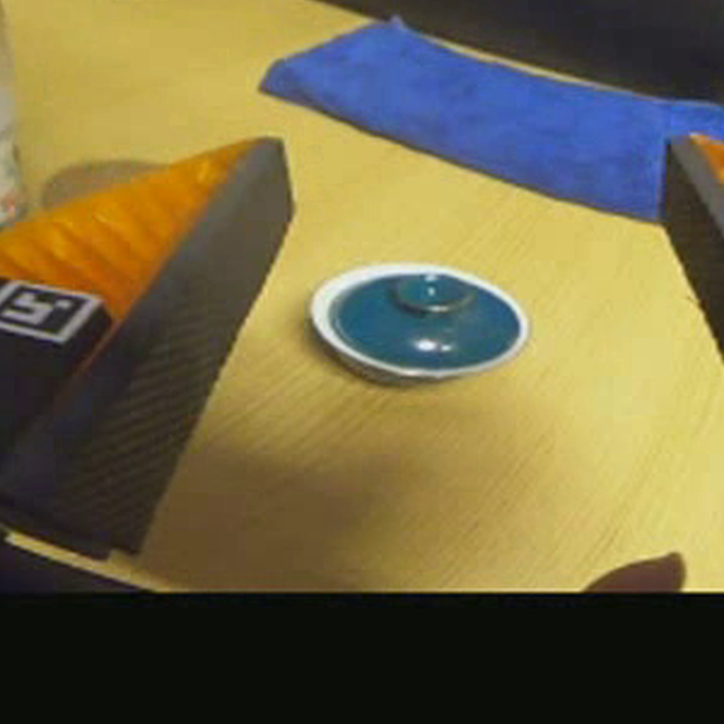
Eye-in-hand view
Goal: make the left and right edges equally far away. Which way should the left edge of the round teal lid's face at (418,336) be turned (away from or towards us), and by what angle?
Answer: Turn it 3 degrees towards us.
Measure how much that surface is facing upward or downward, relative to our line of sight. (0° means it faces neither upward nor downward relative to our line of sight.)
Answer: 36 degrees upward.
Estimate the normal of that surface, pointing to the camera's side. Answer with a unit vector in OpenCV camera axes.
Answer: (-0.10, -0.55, -0.83)
